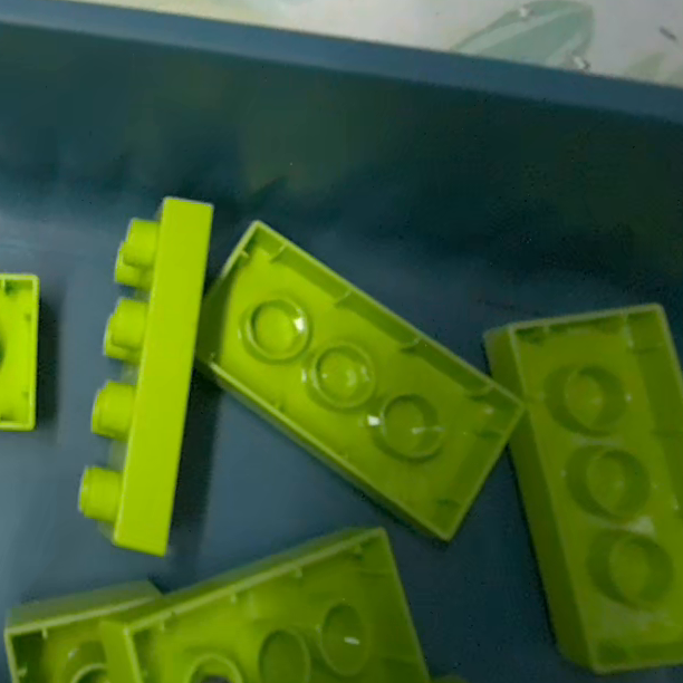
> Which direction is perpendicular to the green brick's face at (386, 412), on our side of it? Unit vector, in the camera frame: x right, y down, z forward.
x=0.32, y=-0.12, z=-0.94
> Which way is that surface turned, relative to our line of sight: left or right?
right
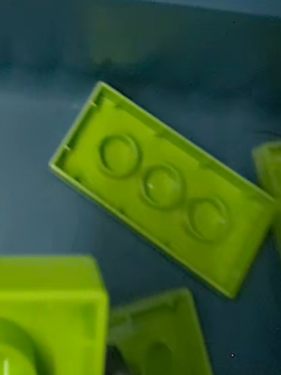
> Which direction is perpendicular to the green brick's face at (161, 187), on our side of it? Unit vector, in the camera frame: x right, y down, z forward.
x=0.21, y=-0.07, z=-0.98
